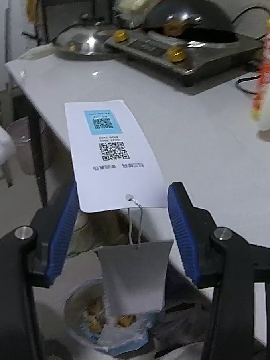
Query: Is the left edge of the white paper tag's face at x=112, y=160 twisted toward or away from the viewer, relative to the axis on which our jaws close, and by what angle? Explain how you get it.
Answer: Normal (right, down, forward): (0.19, -0.64, -0.74)
Line between the fingertips: (1.00, 0.00, 0.06)
Result: Toward the viewer by 9 degrees
